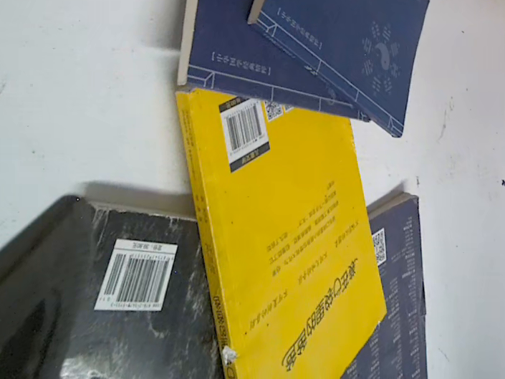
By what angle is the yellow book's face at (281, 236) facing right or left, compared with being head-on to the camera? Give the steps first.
Normal (right, down, forward): x=0.67, y=0.11, z=-0.73
Result: Right by 46 degrees
